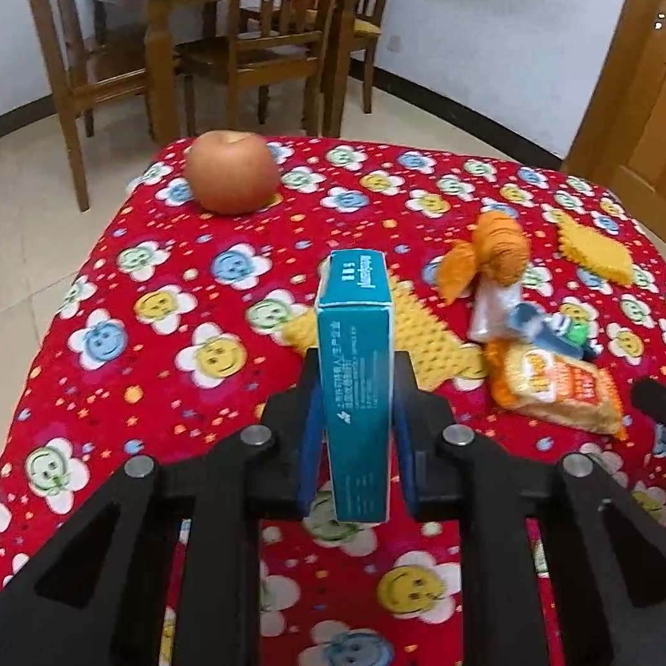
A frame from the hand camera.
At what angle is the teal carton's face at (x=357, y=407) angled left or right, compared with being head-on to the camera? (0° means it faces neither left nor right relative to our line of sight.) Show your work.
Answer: Normal (right, down, forward): (-0.07, 0.45, -0.89)
Result: 1 degree left
